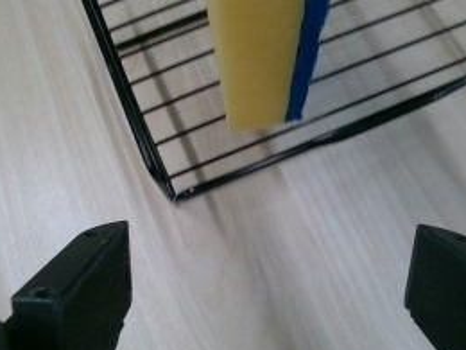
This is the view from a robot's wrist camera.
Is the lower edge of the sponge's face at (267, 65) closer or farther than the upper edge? farther
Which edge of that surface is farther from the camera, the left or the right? the right edge
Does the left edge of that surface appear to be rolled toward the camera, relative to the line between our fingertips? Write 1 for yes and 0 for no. 1
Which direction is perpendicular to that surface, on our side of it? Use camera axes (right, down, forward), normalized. (0.15, 0.92, -0.37)
